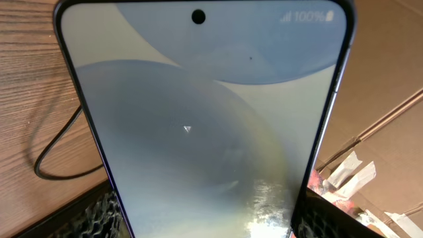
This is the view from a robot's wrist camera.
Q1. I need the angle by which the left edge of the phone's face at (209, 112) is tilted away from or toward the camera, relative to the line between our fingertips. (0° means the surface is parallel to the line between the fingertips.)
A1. away from the camera by 2 deg

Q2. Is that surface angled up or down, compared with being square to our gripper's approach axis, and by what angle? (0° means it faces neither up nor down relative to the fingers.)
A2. down by 3 deg

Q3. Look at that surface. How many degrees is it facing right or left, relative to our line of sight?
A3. left by 3 deg

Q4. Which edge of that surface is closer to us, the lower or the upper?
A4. the upper edge

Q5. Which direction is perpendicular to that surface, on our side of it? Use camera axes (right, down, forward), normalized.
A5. x=-0.04, y=0.49, z=-0.87

